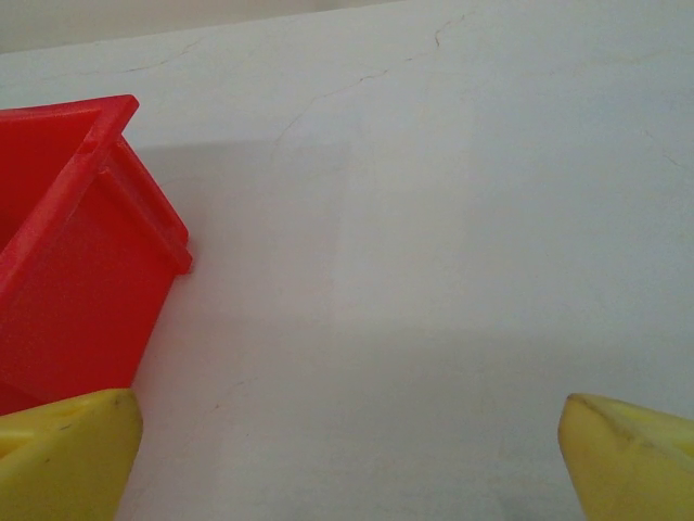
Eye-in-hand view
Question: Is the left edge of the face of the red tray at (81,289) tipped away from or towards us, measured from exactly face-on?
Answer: Towards.

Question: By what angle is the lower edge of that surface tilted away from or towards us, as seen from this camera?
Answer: 5° away.

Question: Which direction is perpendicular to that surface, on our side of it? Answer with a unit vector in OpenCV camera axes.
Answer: [1.00, 0.04, -0.09]

